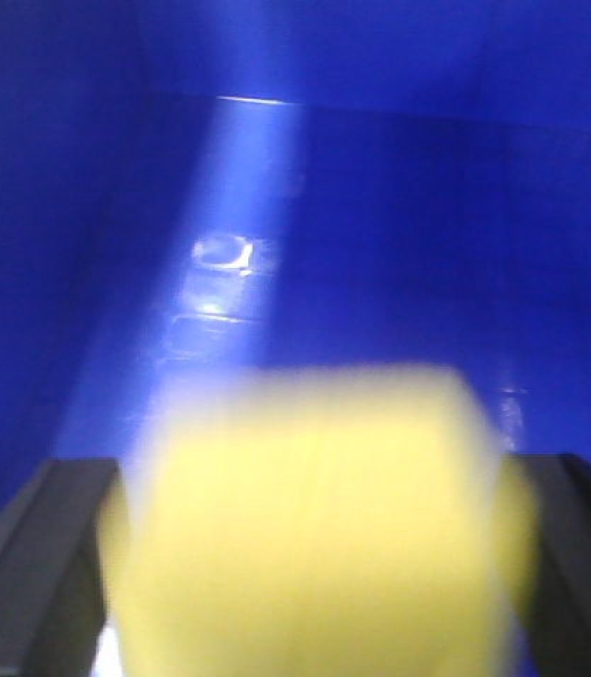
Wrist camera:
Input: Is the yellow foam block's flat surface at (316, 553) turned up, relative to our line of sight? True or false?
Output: True
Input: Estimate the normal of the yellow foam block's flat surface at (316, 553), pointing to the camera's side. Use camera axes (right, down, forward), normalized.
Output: [-0.01, -0.74, -0.67]
